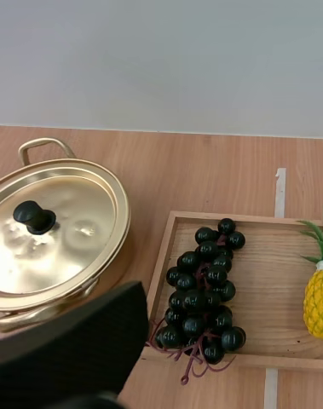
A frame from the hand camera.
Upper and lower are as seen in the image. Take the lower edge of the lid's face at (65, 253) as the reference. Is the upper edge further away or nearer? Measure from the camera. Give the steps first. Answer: Normal (right, down, forward): [-0.22, -0.54, -0.82]
Result: further away
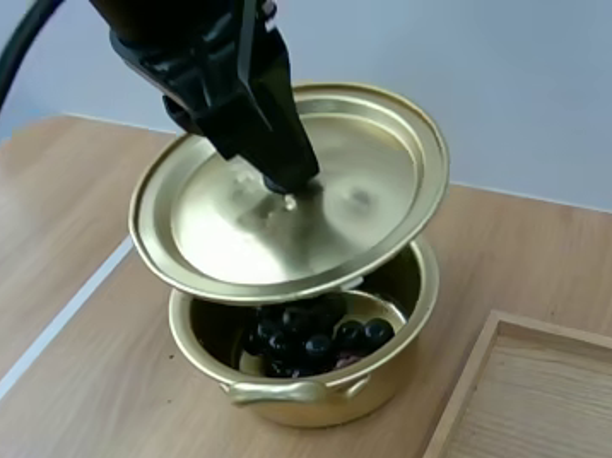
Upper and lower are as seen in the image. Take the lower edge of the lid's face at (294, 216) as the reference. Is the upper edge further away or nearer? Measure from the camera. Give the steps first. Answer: Normal (right, down, forward): [-0.24, -0.70, -0.68]
Result: further away
